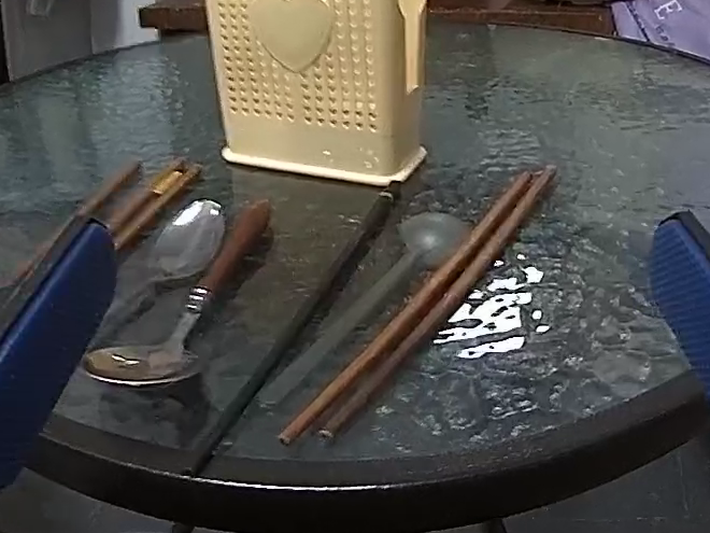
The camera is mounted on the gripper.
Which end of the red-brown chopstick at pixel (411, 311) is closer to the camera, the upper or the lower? the lower end
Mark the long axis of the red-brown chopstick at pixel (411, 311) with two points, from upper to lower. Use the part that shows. (531, 172) and (282, 442)
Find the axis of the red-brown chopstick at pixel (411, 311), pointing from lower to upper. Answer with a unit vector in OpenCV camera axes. [0.54, -0.47, 0.70]
